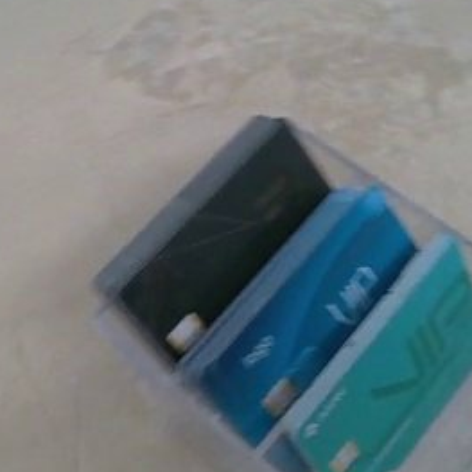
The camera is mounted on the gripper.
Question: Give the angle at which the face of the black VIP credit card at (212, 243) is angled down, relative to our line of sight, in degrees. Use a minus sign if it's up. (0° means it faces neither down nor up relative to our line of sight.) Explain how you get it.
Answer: Normal (right, down, forward): (0.50, -0.01, -0.86)
Result: 0

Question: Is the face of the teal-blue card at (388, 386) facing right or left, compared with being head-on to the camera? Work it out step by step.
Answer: Normal (right, down, forward): (0.64, 0.16, -0.76)
Result: right

